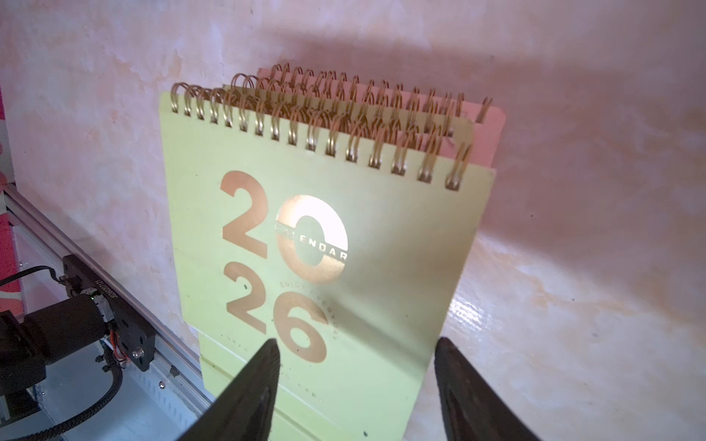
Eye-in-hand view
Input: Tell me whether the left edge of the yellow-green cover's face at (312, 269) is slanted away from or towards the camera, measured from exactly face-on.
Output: away
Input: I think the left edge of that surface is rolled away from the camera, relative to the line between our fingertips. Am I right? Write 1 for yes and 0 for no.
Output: 1
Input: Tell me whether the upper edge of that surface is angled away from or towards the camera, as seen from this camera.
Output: towards
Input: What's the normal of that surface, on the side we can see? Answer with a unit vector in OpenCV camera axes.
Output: x=-0.38, y=0.29, z=-0.88
